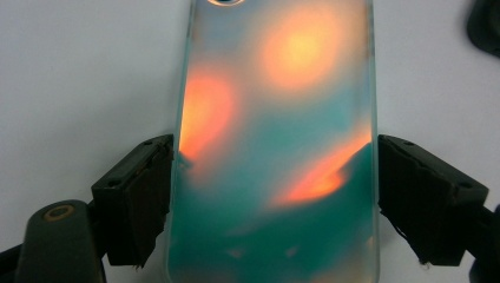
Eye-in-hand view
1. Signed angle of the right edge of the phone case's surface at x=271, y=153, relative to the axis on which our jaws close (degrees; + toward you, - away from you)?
1
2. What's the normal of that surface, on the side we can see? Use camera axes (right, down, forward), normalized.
[-0.01, -0.17, -0.99]
